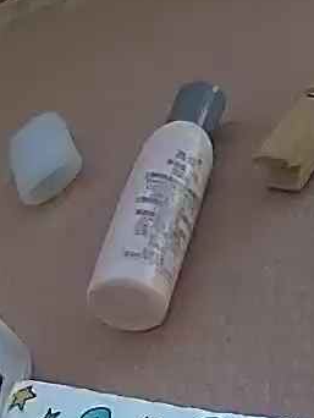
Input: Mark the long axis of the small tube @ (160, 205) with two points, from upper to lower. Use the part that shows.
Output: (209, 83) and (122, 330)
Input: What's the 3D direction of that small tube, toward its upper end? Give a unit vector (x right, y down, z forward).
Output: (0.24, -0.73, 0.64)
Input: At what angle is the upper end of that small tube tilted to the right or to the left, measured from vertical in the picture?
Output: 19 deg to the right
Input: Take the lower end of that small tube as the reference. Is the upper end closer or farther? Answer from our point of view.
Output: farther
